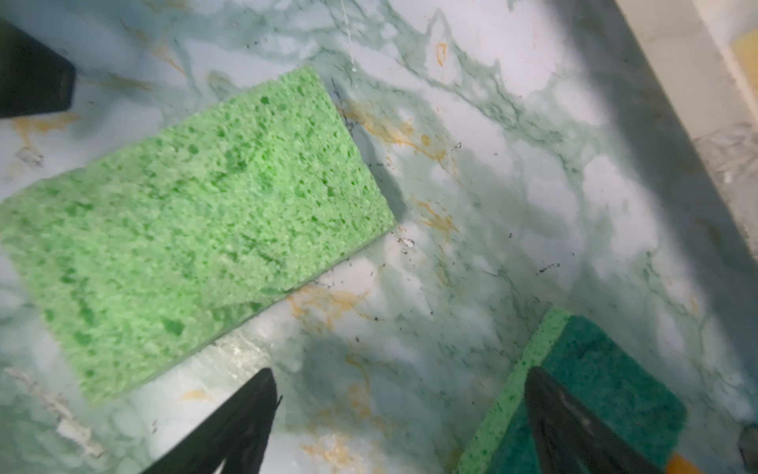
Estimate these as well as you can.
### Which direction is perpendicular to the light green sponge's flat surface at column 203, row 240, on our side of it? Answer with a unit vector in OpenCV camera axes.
(0.10, -0.05, -0.99)

